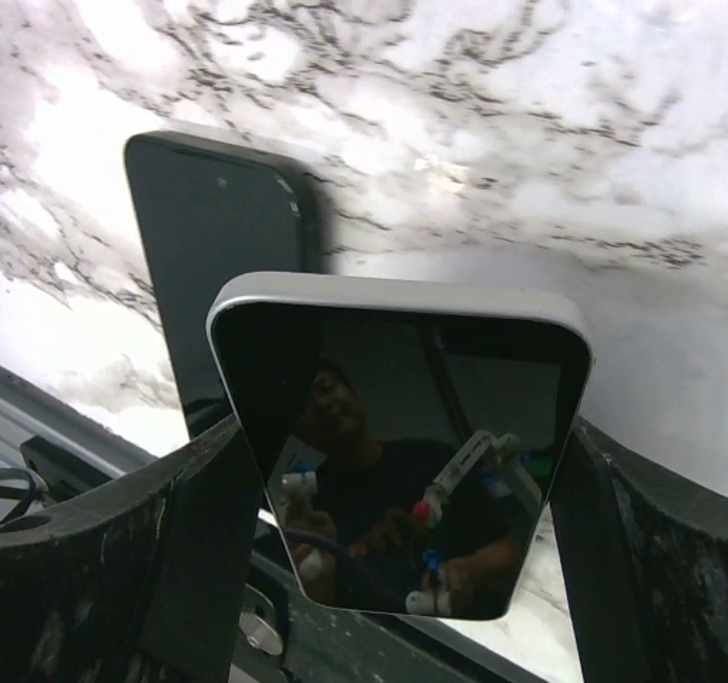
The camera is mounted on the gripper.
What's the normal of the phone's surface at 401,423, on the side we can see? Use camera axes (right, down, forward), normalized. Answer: (-0.17, 0.66, -0.73)
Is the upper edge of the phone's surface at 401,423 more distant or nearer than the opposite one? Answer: Nearer
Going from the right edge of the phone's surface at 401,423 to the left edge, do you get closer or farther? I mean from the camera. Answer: Farther
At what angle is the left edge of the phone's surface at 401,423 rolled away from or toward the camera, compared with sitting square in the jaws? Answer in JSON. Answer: {"direction": "away", "degrees": 5}
